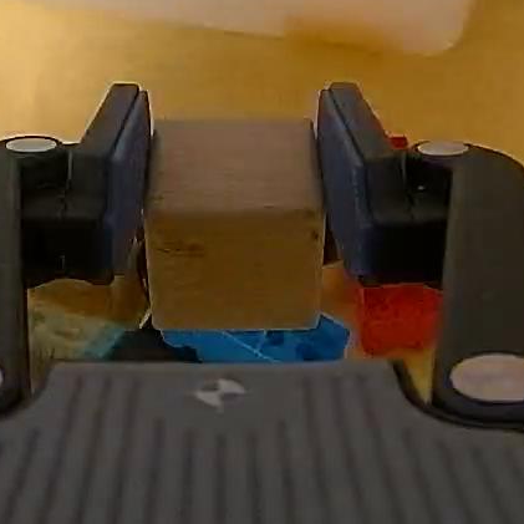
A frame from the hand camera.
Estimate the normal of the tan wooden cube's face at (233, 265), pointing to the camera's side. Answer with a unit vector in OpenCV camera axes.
(0.01, 0.66, -0.75)
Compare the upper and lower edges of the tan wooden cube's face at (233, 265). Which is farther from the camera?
the lower edge
